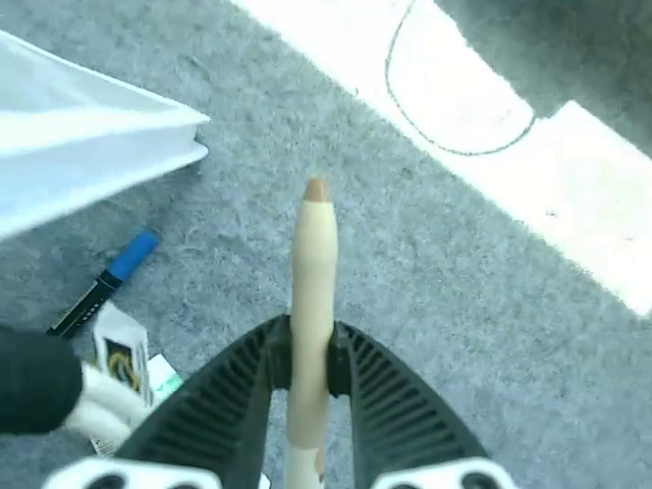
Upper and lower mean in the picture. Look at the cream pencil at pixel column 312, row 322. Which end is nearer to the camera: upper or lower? the upper end
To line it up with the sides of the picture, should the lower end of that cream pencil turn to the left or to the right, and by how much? turn it to the right by 3°
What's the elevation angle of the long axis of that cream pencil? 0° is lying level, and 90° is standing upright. 25°
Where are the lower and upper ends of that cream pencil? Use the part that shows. column 304, row 488 and column 320, row 175
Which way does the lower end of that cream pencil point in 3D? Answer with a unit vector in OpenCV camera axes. x=-0.06, y=0.95, z=0.31
